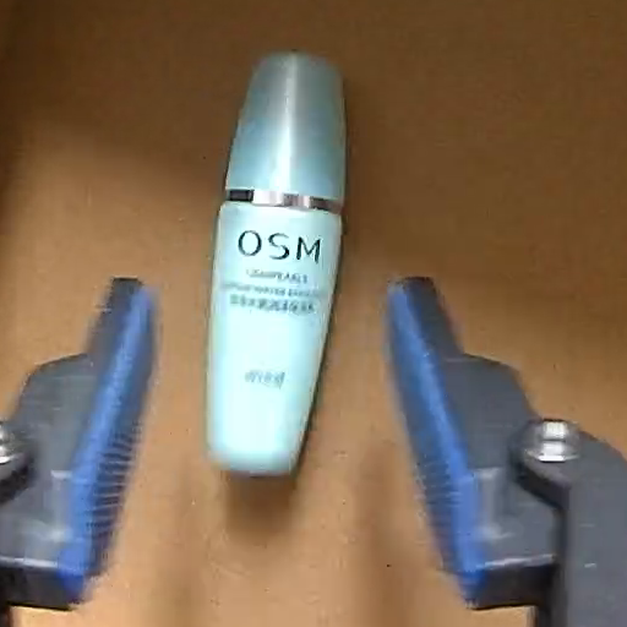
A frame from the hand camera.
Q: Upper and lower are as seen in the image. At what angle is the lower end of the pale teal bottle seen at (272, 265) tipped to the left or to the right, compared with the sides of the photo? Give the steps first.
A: Ends: lower (251, 477); upper (293, 52)
Result: left by 6 deg
